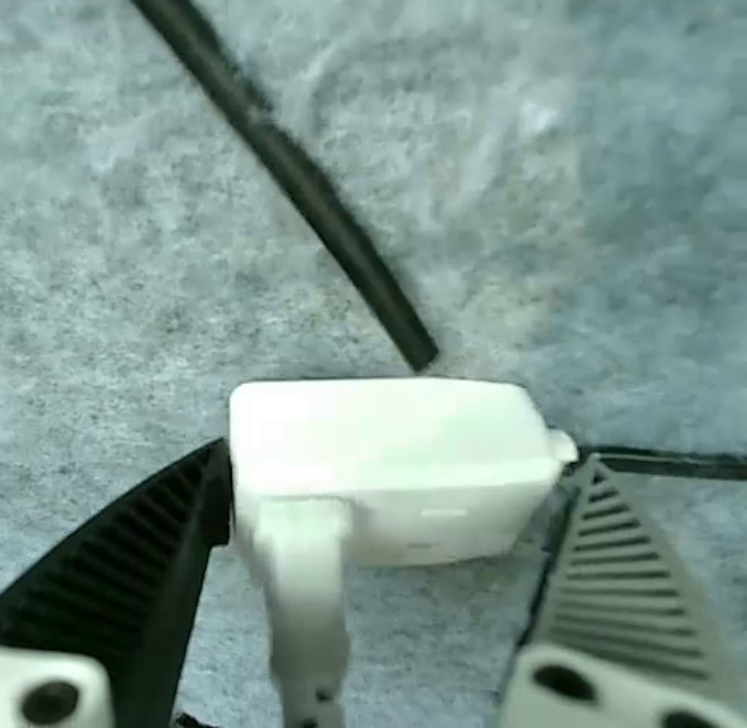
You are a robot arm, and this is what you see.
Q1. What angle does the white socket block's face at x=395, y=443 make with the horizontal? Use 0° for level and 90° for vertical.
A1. 72 deg

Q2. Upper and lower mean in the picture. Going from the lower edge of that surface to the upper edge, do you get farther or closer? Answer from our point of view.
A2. farther

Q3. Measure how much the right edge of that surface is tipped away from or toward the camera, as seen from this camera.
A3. away by 4 deg

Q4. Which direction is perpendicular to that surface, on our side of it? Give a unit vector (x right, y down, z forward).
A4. [0.03, -0.47, -0.88]

